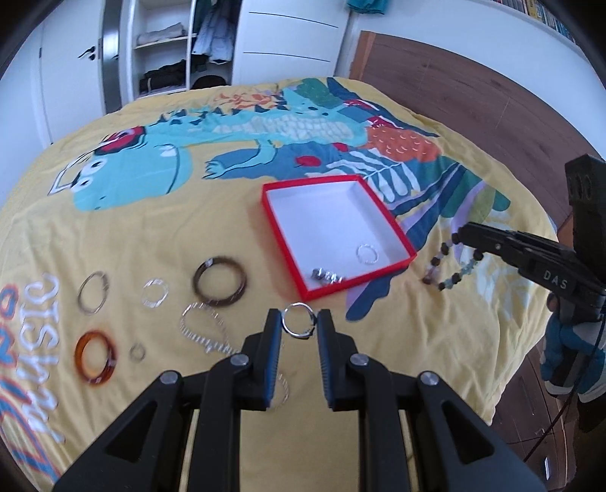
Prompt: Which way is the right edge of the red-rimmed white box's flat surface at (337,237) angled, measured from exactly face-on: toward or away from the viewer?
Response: away

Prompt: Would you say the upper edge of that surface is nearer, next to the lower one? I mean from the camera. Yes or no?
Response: no

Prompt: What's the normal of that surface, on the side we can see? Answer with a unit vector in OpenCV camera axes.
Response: [0.19, -0.59, -0.79]

